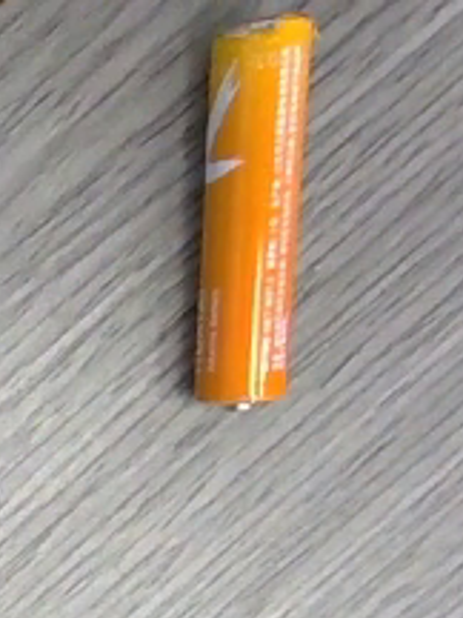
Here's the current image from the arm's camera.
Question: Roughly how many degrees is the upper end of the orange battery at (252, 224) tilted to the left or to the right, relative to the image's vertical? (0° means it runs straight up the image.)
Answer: To the right by 2°.

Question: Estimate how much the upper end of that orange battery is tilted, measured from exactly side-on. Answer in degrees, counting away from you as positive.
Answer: 3

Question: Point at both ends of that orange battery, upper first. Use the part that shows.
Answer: (260, 22) and (245, 407)

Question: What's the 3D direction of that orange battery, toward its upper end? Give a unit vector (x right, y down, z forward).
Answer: (-0.04, -1.00, -0.01)

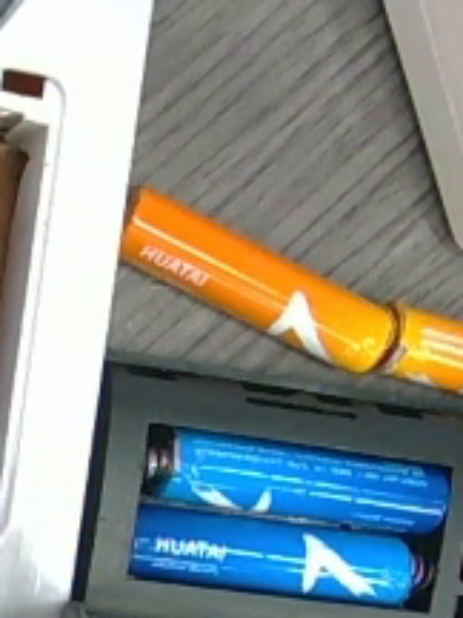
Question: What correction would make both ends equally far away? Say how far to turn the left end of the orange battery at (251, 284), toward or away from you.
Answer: Turn it away from me by 22°.

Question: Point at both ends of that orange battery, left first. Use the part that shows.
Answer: (120, 220) and (388, 351)

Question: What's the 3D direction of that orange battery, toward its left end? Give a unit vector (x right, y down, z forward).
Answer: (-0.83, -0.42, -0.36)

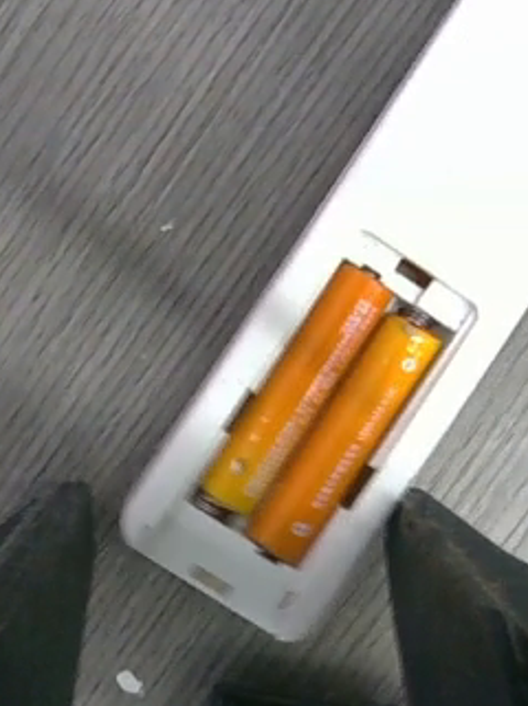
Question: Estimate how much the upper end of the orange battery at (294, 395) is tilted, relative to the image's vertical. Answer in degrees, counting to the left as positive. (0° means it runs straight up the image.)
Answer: -34

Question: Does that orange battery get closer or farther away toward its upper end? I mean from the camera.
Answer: Closer.

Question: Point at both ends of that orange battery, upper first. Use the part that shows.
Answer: (374, 275) and (214, 513)

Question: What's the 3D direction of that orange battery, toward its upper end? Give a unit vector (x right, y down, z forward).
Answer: (0.54, -0.83, -0.13)

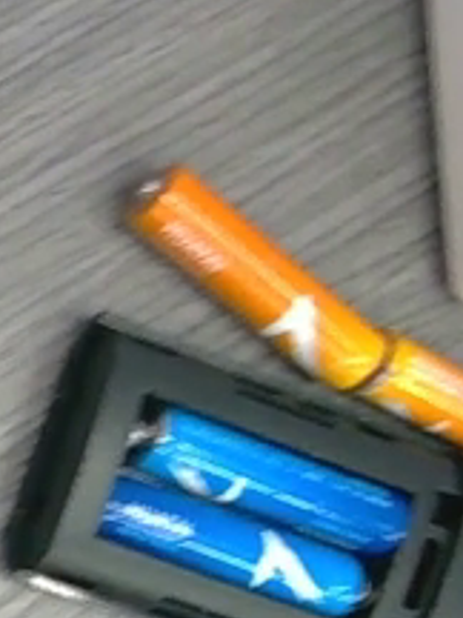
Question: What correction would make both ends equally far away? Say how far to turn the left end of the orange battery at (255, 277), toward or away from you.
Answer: Turn it away from me by 25°.

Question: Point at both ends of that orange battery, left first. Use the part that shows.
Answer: (140, 184) and (375, 376)

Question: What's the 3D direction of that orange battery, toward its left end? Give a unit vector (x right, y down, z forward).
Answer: (-0.68, -0.60, -0.43)

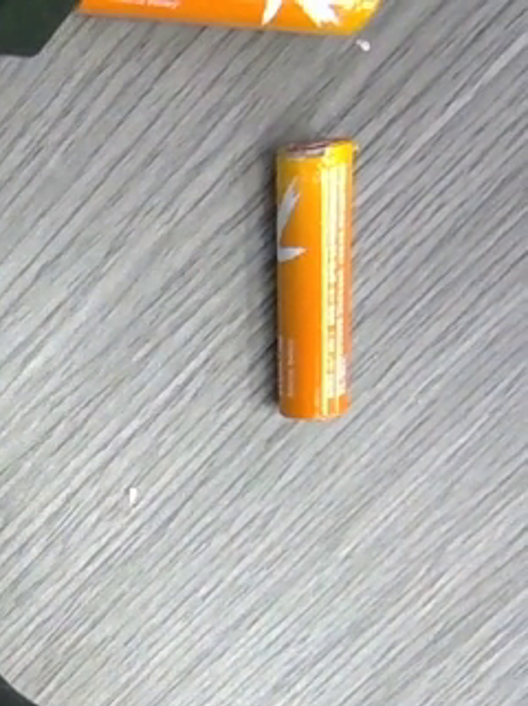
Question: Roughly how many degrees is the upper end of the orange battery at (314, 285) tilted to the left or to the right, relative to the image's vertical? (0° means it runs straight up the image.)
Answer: To the right by 2°.

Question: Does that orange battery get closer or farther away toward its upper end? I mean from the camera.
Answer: Closer.

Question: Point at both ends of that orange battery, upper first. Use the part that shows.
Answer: (318, 142) and (310, 419)

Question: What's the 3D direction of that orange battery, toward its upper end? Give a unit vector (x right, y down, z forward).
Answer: (-0.03, -0.97, -0.23)

